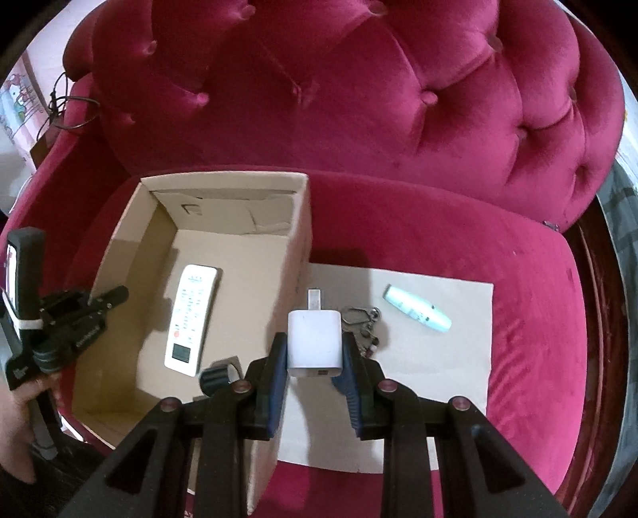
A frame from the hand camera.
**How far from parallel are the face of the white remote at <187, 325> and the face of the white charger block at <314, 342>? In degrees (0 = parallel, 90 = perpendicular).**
16°.

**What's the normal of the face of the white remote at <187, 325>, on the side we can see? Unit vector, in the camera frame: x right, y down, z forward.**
[-0.03, -0.34, -0.94]

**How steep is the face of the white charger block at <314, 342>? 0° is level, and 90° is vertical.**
10°.

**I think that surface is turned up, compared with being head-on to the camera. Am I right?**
Yes.

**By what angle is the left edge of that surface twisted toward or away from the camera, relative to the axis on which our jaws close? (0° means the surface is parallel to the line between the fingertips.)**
Toward by 3°.

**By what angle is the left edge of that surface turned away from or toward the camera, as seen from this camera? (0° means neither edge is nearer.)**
Toward by 3°.

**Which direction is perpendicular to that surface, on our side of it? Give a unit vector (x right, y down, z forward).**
[0.07, -0.57, -0.82]

